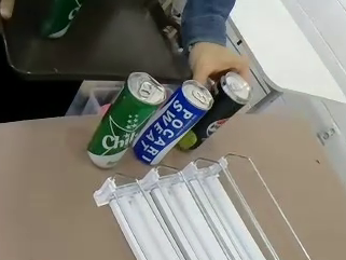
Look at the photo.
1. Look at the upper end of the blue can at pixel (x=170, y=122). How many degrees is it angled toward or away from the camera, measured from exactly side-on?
Toward by 34°
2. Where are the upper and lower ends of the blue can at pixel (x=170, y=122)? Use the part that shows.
(x=204, y=86) and (x=139, y=159)
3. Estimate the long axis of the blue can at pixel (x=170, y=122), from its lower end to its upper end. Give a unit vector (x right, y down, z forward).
x=0.56, y=-0.61, z=-0.56
